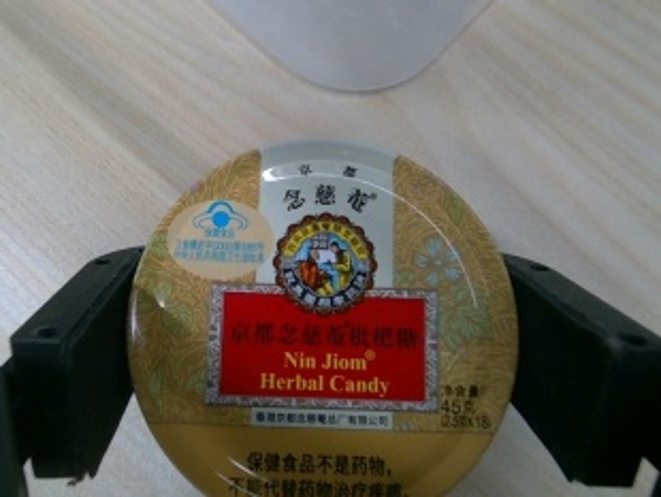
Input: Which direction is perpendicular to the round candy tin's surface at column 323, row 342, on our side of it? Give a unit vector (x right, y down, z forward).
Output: (0.14, -0.12, -0.98)
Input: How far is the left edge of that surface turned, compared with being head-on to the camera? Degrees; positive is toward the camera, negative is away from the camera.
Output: 7
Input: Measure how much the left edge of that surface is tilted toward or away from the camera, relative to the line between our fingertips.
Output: 0°
